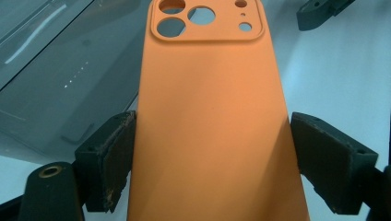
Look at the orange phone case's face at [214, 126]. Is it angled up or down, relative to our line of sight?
up
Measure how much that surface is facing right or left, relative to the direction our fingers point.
0 deg
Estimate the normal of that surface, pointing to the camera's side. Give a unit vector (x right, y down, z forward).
[0.00, -0.37, -0.93]
